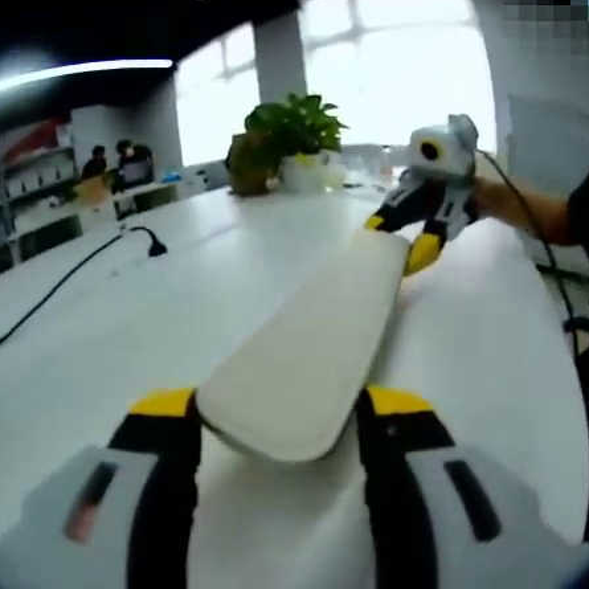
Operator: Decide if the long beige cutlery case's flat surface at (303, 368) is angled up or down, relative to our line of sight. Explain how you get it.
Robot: Normal (right, down, forward): x=0.06, y=-0.84, z=-0.54
Result: up
